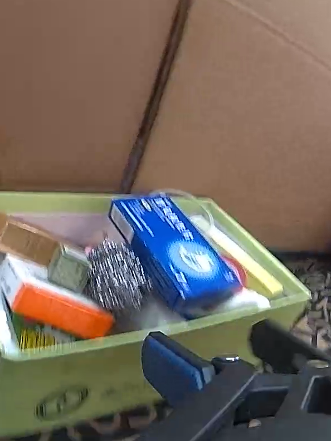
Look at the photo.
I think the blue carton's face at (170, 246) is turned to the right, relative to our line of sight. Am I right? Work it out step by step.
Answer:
Normal (right, down, forward): [0.31, -0.80, -0.52]
Result: Yes.
